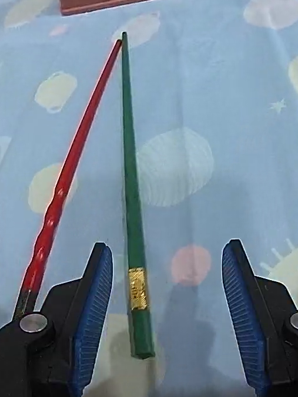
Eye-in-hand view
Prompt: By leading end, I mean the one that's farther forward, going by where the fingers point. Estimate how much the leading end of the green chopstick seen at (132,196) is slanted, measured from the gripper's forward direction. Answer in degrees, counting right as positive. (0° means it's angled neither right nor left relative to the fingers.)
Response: -8

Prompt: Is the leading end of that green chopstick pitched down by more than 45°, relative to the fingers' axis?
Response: no

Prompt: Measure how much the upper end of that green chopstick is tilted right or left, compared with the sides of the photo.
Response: 4° left

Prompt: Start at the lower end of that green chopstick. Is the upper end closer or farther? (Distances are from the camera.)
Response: farther

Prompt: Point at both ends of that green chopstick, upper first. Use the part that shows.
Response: (124,32) and (144,359)

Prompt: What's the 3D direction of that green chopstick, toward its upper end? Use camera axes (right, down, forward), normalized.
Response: [-0.08, -0.82, 0.57]

